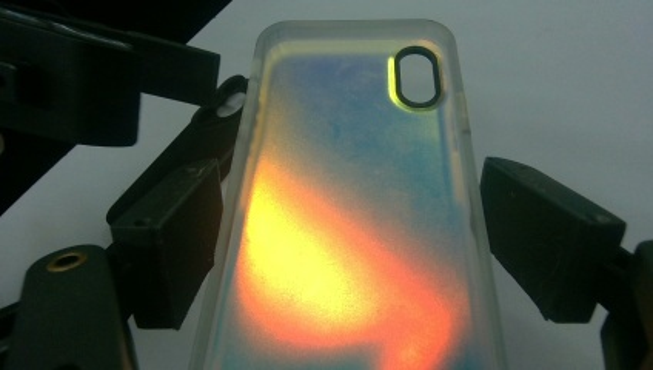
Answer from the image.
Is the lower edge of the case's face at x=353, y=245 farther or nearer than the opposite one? nearer
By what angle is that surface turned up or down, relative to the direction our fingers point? up by 40 degrees
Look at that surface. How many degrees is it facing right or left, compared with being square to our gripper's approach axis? left by 6 degrees
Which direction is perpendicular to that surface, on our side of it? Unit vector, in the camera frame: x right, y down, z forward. [-0.07, -0.37, -0.93]
